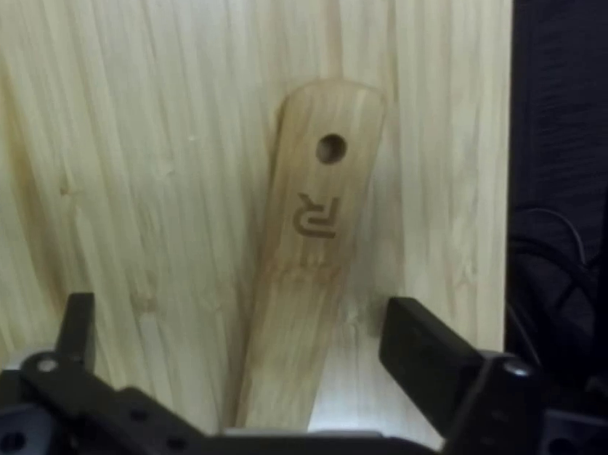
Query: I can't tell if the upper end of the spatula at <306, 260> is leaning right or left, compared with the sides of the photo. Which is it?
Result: Right.
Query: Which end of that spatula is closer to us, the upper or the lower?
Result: Upper.
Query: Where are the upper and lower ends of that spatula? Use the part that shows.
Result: <338, 79> and <274, 437>
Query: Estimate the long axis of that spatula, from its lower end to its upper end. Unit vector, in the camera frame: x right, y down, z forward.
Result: x=0.15, y=-0.96, z=-0.24
